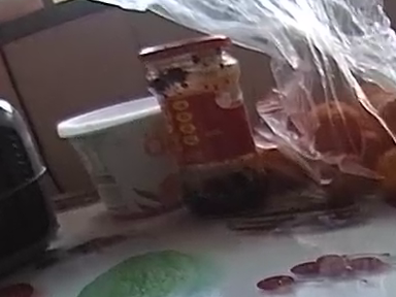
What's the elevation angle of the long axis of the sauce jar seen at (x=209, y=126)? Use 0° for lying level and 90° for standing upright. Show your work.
Ends: upper (x=188, y=39); lower (x=226, y=214)
Axis, lower to upper (right, down, forward): (-0.18, -0.97, -0.18)
Up: (-0.25, -0.95, -0.18)
Result: 86°
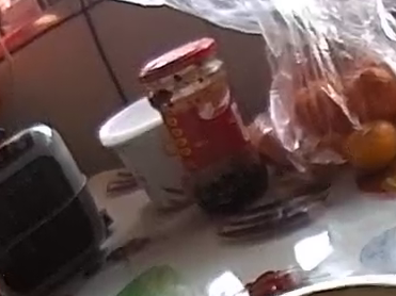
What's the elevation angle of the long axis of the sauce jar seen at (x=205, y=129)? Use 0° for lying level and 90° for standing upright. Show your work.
Ends: upper (x=175, y=48); lower (x=238, y=210)
Axis, lower to upper (right, down, forward): (-0.38, -0.87, -0.30)
Up: (-0.45, -0.85, -0.28)
Result: 85°
